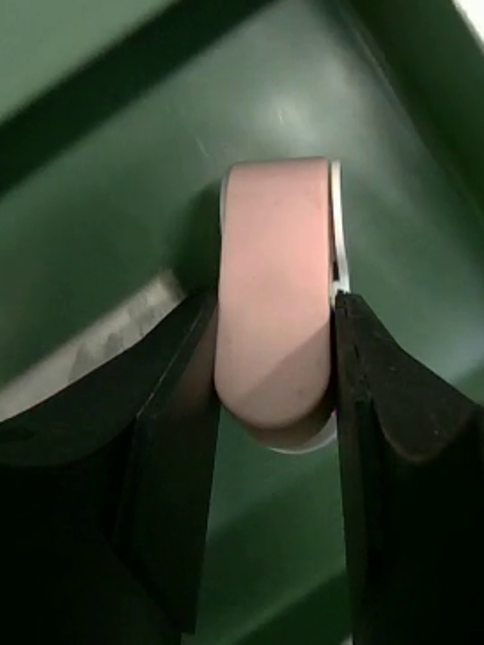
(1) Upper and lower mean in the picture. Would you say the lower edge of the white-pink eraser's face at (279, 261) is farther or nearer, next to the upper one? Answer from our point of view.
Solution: nearer
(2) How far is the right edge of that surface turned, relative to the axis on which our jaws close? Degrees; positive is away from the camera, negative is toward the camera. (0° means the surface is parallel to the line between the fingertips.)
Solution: -4
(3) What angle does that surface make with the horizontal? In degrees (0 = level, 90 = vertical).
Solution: 33°
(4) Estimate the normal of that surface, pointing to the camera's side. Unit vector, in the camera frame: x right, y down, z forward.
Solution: x=-0.16, y=-0.36, z=-0.92
